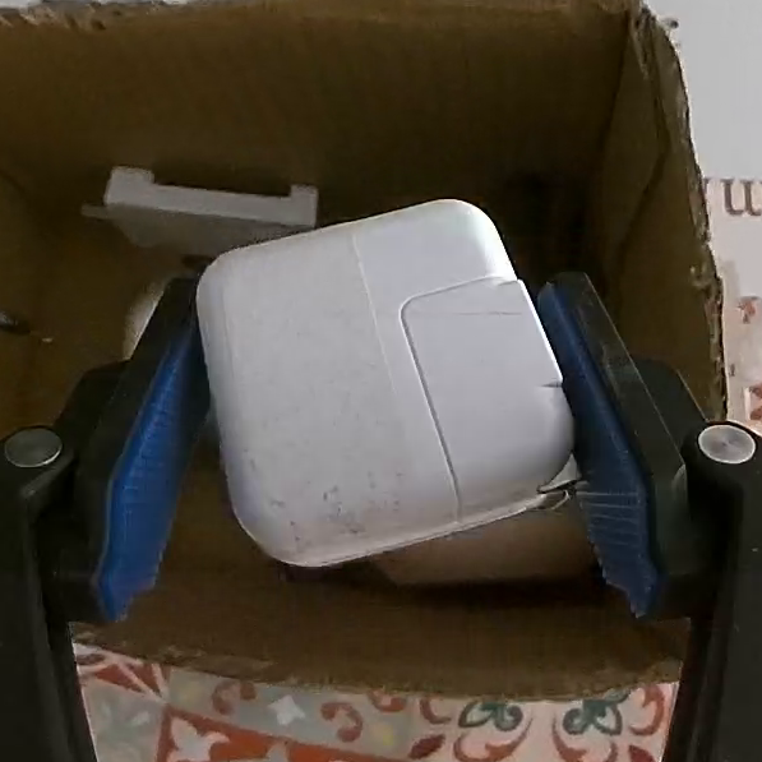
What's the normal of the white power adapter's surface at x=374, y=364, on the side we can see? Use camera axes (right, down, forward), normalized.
(-0.06, -0.27, -0.96)
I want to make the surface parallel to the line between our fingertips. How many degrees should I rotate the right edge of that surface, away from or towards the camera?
Turn it 4° away from the camera
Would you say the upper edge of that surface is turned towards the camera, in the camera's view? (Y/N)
N
